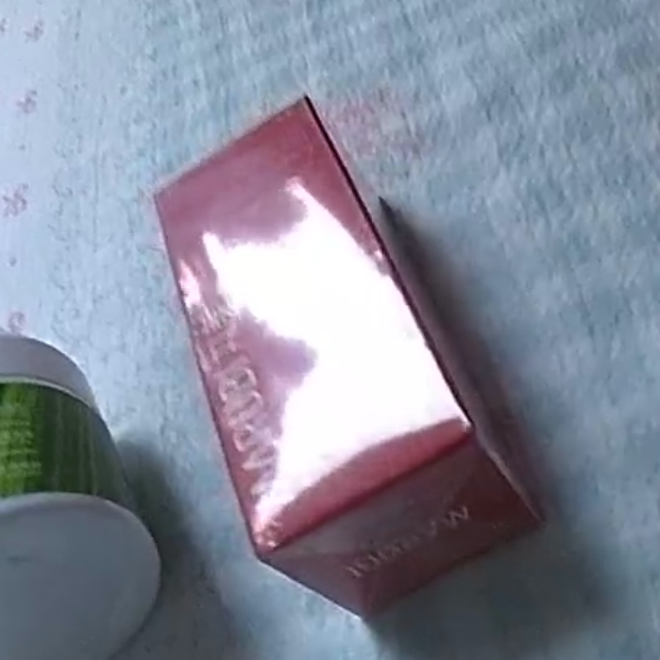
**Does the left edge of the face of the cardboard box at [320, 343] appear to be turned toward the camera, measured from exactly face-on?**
Nope.

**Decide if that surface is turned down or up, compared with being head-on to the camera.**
Up.

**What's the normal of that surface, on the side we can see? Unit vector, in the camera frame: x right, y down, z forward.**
x=-0.42, y=-0.51, z=-0.75

